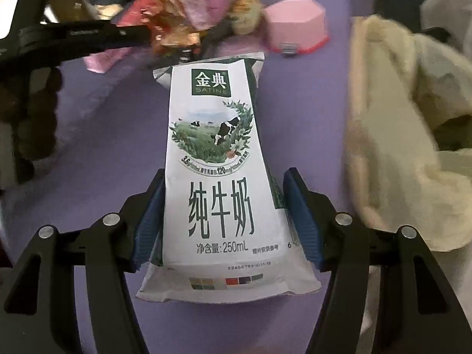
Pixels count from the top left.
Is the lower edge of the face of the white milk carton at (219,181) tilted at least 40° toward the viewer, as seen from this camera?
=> no
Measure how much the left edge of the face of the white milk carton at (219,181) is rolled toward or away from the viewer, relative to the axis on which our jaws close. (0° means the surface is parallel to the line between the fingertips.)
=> 0°
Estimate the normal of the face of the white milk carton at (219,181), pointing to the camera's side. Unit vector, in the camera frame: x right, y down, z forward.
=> (0.04, -0.42, -0.91)
